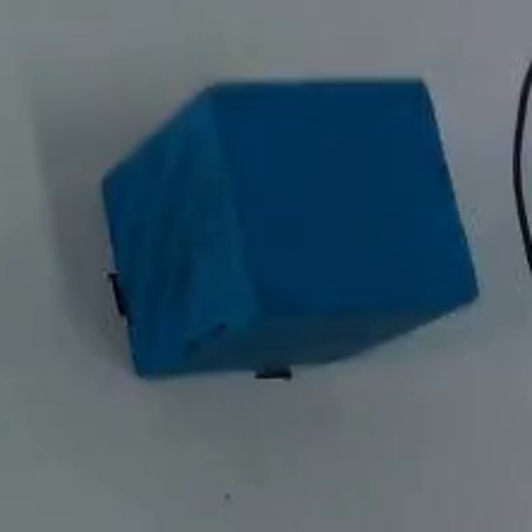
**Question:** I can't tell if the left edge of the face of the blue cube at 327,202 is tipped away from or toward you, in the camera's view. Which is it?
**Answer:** Toward

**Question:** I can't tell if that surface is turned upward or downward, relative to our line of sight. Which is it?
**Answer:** Up

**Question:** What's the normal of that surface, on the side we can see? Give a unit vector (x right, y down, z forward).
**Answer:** [0.43, -0.34, -0.84]

